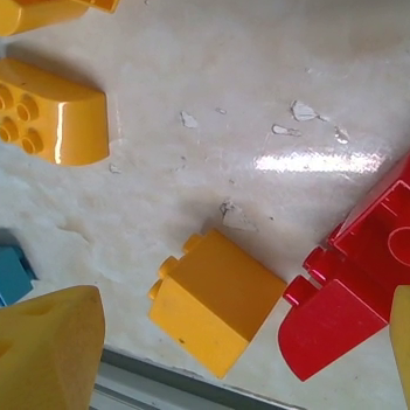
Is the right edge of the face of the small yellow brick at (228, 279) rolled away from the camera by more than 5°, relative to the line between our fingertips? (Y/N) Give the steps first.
Normal (right, down, forward): (0.28, -0.61, -0.74)
Line between the fingertips: (1.00, 0.00, -0.08)
Result: Y
